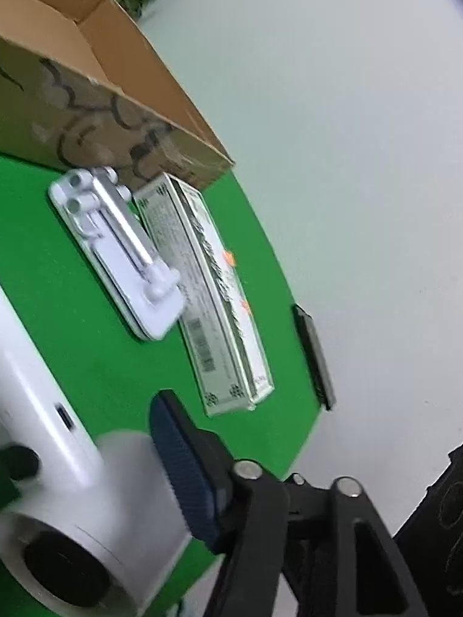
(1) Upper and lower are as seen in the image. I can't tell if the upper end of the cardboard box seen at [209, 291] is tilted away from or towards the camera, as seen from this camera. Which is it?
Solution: away
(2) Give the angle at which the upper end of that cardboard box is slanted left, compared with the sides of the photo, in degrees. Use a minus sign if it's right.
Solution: 20
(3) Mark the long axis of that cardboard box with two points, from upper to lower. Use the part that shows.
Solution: [161, 175] and [246, 411]
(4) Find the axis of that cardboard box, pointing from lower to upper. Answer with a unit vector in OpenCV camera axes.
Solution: (-0.34, -0.93, 0.15)
